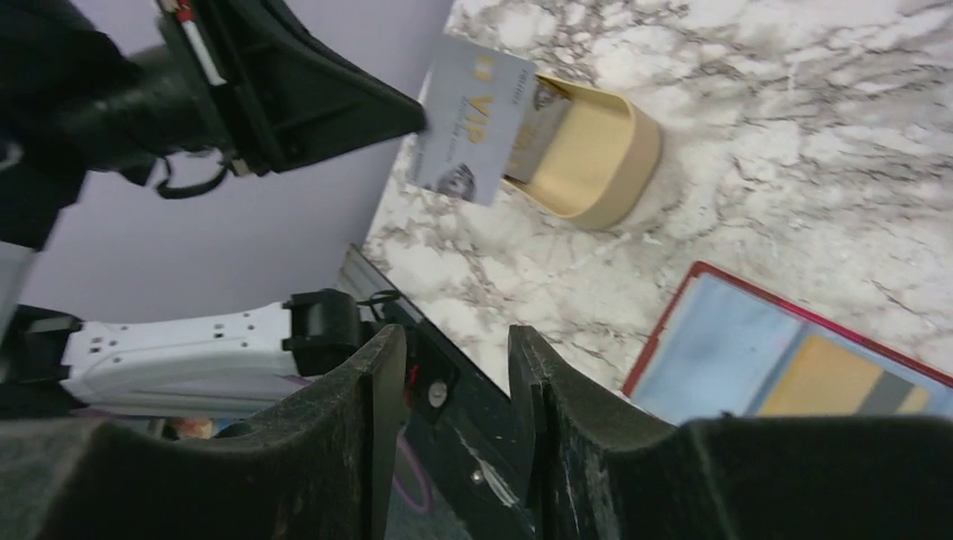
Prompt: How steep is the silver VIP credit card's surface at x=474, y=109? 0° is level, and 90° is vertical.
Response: 65°

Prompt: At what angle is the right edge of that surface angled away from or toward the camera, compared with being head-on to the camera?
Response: 1° away

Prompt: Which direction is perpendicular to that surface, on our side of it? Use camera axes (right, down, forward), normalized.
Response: x=0.02, y=0.43, z=-0.90

